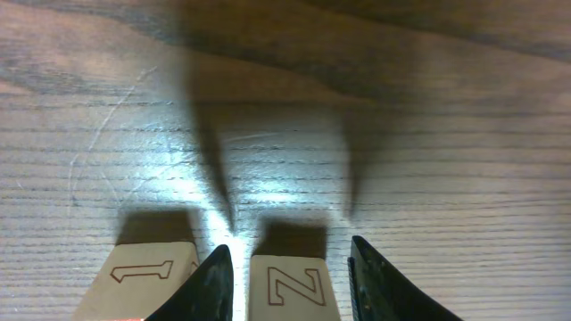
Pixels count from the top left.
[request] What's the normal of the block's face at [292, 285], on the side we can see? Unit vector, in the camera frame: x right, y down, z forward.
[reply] x=0.12, y=-0.88, z=-0.46
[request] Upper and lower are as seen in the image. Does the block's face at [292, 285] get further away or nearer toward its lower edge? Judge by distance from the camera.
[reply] Nearer.
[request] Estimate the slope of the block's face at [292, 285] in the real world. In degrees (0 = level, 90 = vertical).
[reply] 89°.
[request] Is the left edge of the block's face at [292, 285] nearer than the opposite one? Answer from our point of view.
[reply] Yes.
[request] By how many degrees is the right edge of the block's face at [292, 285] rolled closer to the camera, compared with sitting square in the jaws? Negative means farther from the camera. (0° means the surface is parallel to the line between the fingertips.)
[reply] -7
